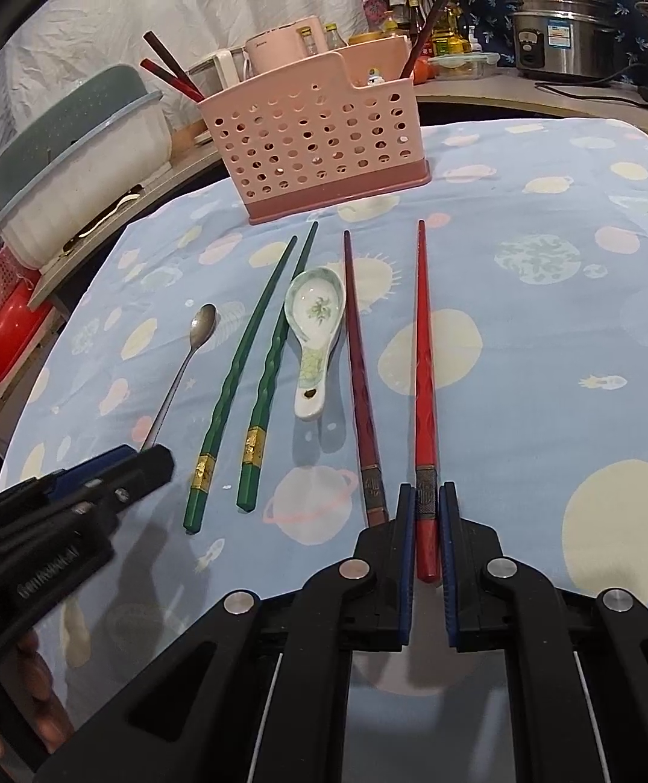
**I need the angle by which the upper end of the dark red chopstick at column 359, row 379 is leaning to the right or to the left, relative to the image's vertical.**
left by 6 deg

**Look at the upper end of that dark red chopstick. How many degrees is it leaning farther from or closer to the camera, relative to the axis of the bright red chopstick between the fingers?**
closer by 2 deg

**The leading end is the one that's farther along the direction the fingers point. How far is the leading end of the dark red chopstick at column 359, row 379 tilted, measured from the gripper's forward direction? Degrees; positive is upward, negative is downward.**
40

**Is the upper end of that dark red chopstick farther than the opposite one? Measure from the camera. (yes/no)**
yes

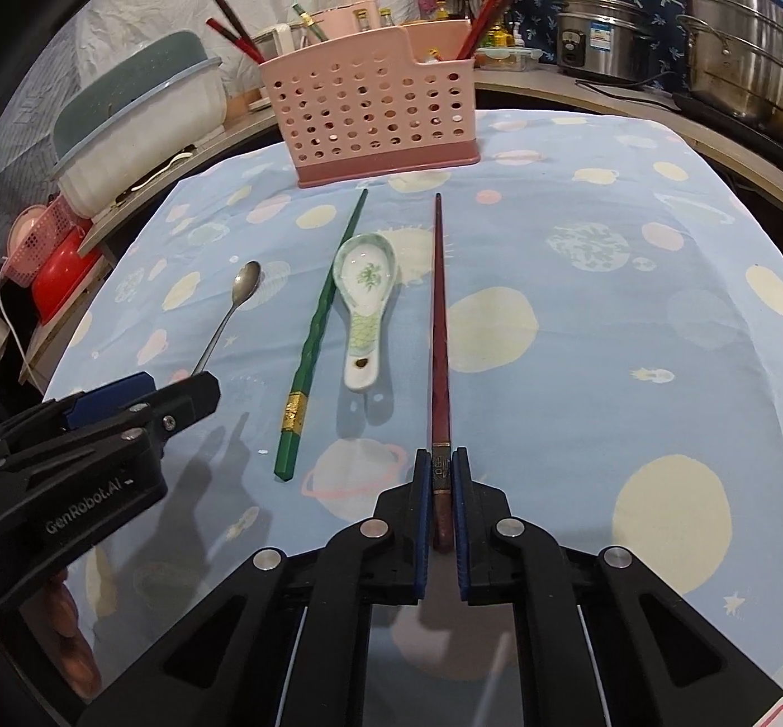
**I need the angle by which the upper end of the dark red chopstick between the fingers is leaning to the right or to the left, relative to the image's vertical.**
left by 1 deg

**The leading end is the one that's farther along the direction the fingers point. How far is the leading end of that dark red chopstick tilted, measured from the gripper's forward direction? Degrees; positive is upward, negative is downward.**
38

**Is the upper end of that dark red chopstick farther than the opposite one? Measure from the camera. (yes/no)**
yes

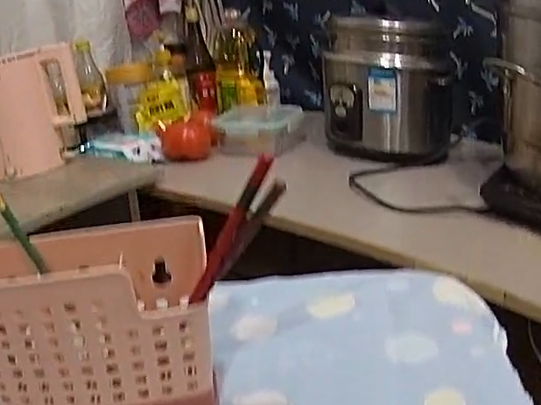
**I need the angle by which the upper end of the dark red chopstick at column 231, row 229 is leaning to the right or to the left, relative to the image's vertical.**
right by 26 deg

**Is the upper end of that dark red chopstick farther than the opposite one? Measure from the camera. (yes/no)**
no

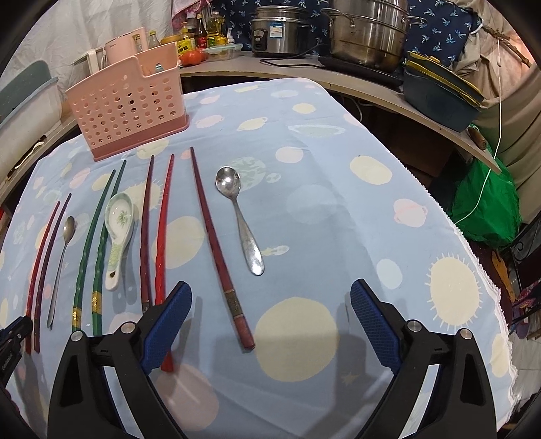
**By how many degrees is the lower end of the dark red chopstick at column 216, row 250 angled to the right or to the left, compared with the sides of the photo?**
right by 17 deg

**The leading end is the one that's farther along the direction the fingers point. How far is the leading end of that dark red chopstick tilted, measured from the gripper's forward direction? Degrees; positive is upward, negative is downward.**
37

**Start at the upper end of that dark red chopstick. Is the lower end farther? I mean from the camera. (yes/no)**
no

